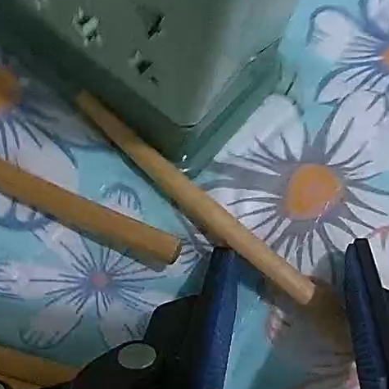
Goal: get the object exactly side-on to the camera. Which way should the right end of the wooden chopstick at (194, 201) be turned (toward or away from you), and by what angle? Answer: turn it 11° away from me
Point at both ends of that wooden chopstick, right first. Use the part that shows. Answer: (318, 302) and (76, 95)
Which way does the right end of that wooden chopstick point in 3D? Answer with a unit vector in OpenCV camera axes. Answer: x=0.75, y=0.64, z=-0.18
